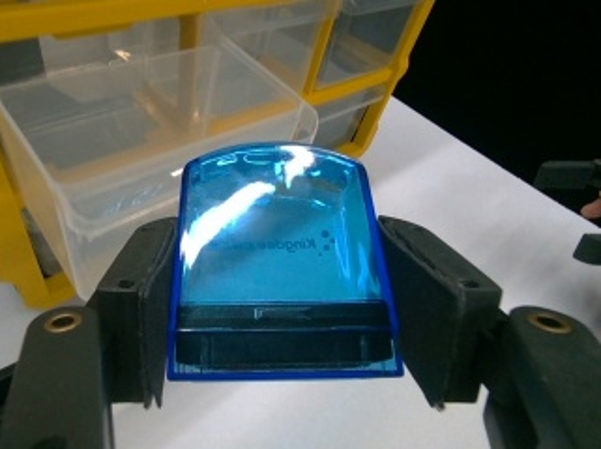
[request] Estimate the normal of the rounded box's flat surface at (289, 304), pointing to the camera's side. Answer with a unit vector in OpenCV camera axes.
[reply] [0.12, -0.42, -0.90]
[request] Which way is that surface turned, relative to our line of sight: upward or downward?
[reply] Up.
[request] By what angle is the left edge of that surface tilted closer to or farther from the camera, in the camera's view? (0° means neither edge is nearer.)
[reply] 6 degrees closer.
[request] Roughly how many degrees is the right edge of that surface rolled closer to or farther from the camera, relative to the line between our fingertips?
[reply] 2 degrees closer.
